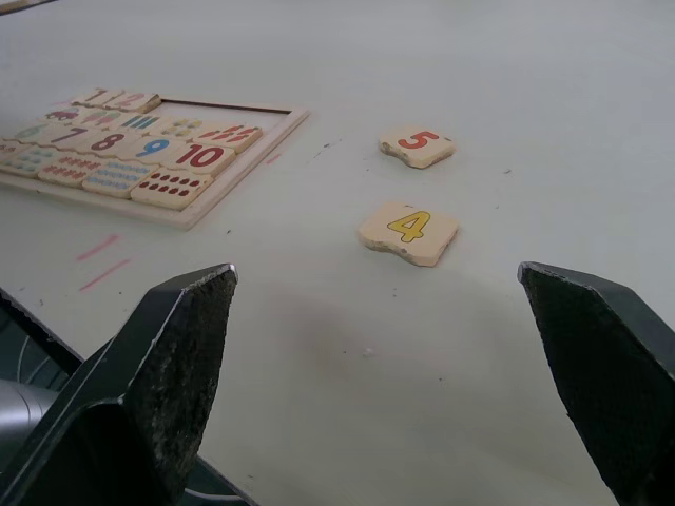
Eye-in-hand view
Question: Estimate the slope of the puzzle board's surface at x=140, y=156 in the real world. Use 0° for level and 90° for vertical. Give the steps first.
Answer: Normal (right, down, forward): (-0.08, -0.73, -0.67)
Up: (-0.09, -0.72, -0.69)
Result: 1 degree.

